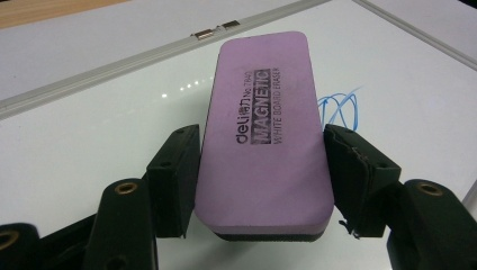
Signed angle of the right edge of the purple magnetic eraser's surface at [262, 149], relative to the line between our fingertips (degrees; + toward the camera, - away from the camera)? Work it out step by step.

Normal (right, down, forward): x=-0.11, y=-0.52, z=-0.85
Line between the fingertips: x=1.00, y=0.00, z=0.00
Result: 6

